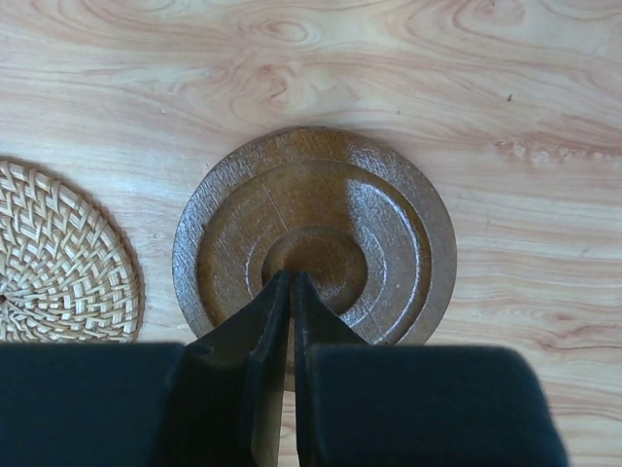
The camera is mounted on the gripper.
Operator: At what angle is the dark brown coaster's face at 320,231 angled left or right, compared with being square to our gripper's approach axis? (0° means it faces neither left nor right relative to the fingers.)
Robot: 0 deg
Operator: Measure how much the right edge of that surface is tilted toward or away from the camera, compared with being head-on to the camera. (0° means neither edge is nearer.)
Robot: 2 deg away
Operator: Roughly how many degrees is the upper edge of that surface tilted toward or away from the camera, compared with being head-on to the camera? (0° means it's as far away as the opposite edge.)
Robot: 17 deg toward
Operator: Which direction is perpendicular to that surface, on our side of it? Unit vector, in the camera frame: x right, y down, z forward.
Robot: x=0.00, y=0.29, z=-0.96
